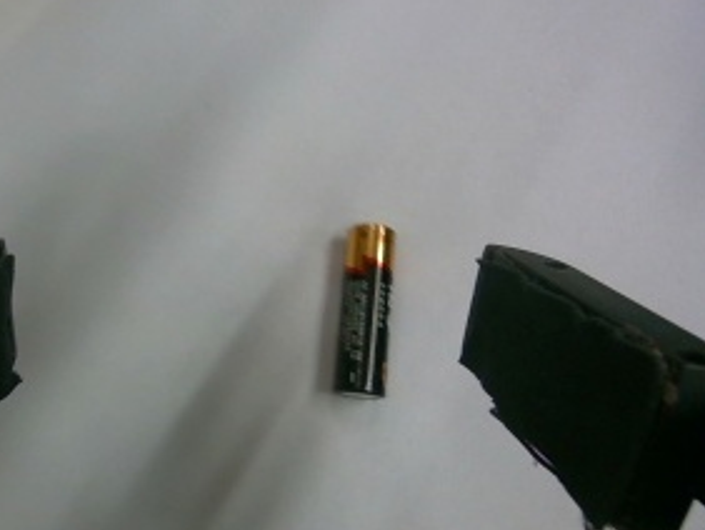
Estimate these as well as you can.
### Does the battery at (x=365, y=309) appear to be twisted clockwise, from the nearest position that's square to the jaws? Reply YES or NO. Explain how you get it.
Ends: upper (x=373, y=223); lower (x=358, y=396)
Axis, lower to upper (right, down, forward): x=0.09, y=-0.95, z=0.30
Fingers: x=-0.27, y=-0.32, z=0.91
Result: YES

